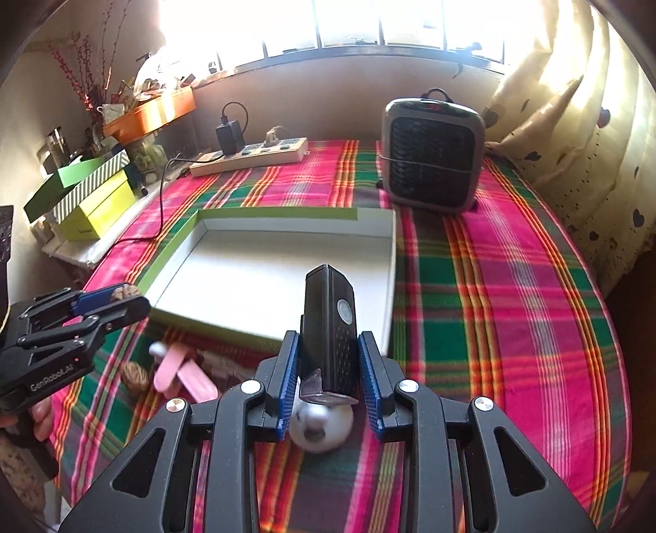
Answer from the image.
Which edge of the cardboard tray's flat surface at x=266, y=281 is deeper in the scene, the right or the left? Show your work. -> Normal (right, down, forward): (-0.11, -0.67, -0.73)
Result: The left edge
